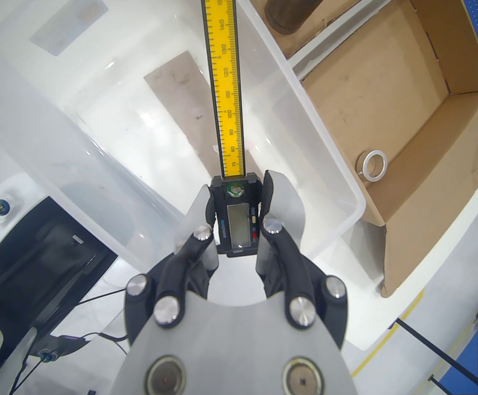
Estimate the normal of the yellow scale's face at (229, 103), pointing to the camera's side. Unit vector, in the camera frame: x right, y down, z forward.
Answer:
(0.10, 0.48, -0.87)
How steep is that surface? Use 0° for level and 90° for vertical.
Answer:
16°
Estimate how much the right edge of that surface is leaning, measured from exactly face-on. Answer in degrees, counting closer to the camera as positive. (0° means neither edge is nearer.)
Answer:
-3
